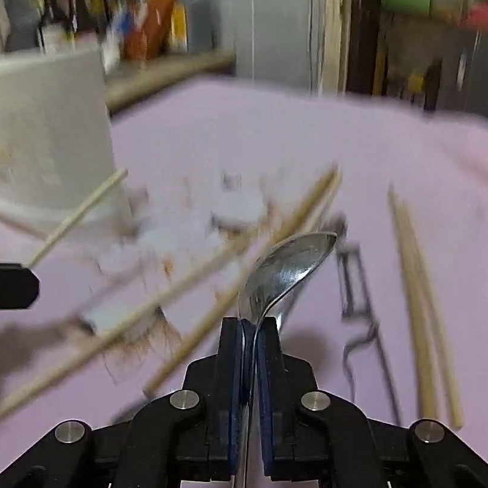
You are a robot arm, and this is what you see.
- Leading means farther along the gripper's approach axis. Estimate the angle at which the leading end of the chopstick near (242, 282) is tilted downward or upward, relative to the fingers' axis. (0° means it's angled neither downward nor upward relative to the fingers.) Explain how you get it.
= Ends: upper (337, 166); lower (144, 395)
Axis, lower to upper (right, down, forward): [0.52, -0.56, 0.65]
Fingers: [0.00, -0.29, 0.96]
Result: 24 deg up
